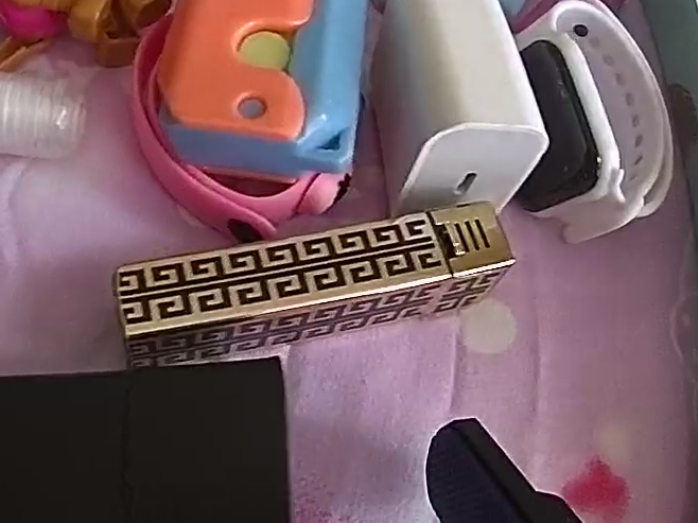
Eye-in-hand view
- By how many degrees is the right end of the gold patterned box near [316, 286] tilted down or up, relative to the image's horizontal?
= 12 degrees up
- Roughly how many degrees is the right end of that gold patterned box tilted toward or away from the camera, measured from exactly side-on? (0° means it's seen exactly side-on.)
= 17 degrees away from the camera
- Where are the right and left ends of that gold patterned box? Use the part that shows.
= [509, 241] and [121, 326]
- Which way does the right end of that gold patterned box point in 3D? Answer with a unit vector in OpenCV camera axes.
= [0.93, -0.20, 0.31]
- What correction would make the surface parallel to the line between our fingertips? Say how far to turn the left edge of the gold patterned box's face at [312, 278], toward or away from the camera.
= Turn it 4 degrees toward the camera
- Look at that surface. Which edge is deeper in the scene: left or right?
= The right edge
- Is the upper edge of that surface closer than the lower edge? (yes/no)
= No
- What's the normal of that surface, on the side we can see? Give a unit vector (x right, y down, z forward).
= [0.20, -0.48, -0.86]
